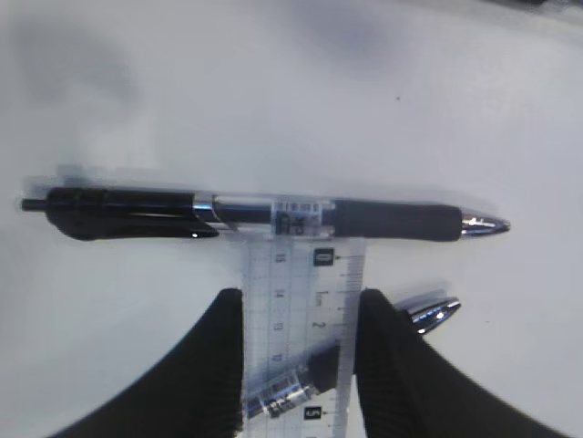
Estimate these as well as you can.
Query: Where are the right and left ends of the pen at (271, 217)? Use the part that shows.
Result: (509, 223) and (21, 210)
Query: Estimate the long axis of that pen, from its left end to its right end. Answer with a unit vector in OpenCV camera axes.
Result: (1.00, 0.03, 0.01)
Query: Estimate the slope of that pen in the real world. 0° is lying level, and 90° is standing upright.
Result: 1°
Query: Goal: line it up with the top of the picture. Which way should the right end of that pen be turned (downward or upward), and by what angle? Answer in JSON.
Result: {"turn": "up", "degrees": 2}
